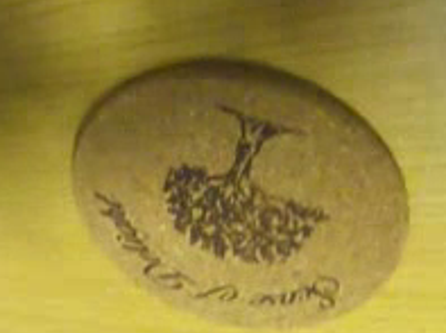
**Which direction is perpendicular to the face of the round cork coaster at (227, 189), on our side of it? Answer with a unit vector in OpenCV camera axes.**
(-0.30, 0.59, -0.75)

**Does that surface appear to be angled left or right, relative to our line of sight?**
Left.

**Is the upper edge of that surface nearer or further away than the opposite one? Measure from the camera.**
Nearer.

